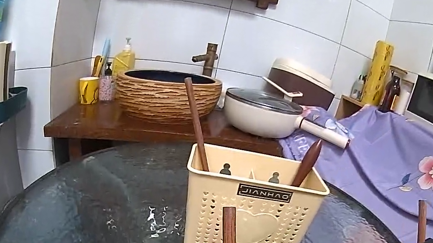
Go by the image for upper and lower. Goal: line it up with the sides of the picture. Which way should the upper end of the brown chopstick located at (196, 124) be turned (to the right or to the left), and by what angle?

turn it right by 11°

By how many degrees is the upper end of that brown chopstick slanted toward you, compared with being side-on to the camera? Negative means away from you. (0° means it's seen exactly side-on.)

-3

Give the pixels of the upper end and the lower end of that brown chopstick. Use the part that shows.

(188, 77) and (205, 171)

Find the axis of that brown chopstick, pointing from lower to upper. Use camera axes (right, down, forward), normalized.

x=-0.18, y=-0.98, z=0.04

